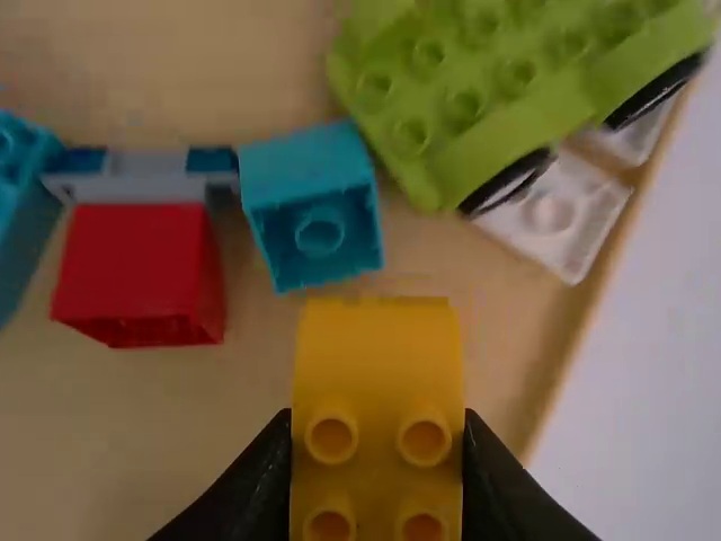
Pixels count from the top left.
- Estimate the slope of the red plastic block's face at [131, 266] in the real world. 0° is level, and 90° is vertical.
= 20 deg
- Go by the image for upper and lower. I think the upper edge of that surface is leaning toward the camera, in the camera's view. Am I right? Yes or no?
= no
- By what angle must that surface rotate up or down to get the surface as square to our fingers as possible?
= turn it 45 deg down
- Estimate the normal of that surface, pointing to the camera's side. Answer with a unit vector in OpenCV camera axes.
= x=0.04, y=-0.34, z=-0.94
